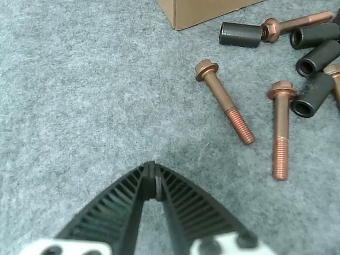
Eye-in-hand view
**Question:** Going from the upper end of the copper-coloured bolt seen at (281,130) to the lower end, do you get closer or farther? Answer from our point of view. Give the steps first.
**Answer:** Ends: lower (280,180); upper (283,81)
Axis, upper to lower (right, down, forward): x=-0.17, y=0.94, z=-0.31
Result: Closer.

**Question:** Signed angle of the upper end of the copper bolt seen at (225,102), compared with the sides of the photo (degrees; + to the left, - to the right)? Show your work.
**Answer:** Ends: upper (200,61); lower (251,143)
Result: 32

